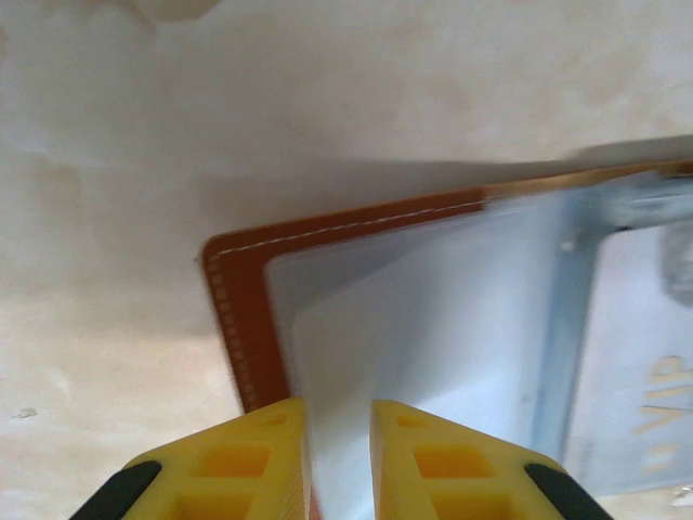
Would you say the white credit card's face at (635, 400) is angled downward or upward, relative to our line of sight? down
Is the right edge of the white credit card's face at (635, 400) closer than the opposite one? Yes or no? no
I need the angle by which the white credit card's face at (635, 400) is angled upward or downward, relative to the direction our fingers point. 1° down
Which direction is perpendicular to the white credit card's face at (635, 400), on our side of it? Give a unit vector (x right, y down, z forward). [0.09, 0.44, -0.89]
